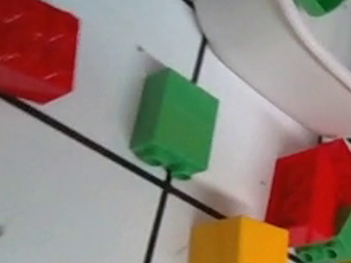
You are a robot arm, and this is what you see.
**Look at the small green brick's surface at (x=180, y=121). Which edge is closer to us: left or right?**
Left.

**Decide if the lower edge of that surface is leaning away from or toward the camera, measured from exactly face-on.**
Toward.

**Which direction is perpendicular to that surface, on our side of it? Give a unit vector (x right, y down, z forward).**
(0.63, -0.27, -0.73)

